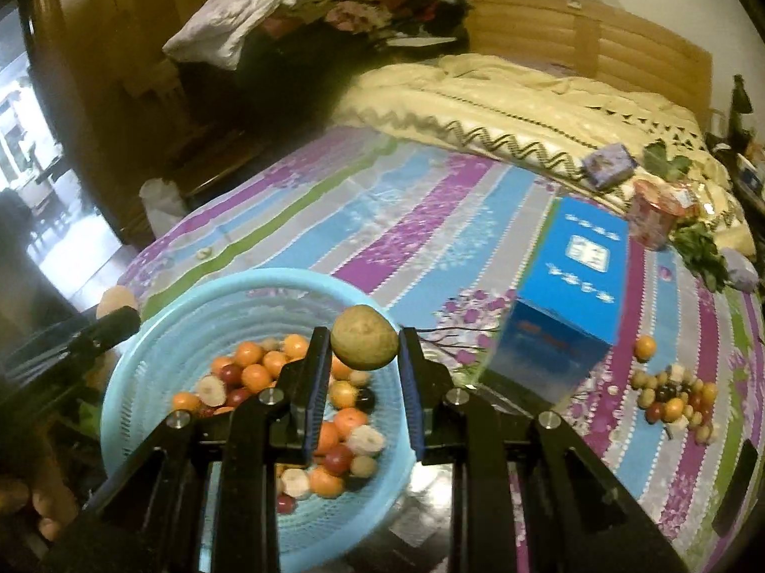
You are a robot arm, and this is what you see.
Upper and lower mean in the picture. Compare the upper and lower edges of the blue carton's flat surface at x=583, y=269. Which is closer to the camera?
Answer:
The lower edge.
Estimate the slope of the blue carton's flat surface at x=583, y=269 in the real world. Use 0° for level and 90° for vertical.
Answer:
3 degrees.
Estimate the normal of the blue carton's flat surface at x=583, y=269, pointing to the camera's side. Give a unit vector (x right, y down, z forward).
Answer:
x=-0.06, y=-0.67, z=-0.74
